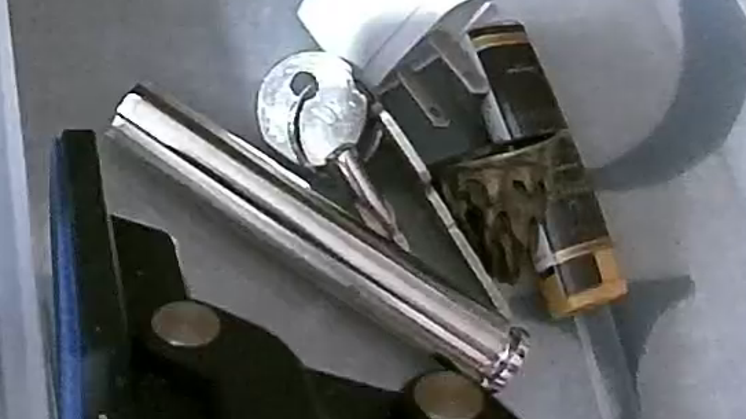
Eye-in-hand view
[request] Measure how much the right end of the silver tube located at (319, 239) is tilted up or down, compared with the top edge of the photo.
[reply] 35 deg down.
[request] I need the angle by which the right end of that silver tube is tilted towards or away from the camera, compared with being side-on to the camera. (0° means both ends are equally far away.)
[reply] 6 deg away.
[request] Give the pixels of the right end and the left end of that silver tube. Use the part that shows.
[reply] (515, 374) and (123, 98)
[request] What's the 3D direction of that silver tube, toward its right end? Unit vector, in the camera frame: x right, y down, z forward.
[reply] (0.81, 0.57, 0.13)
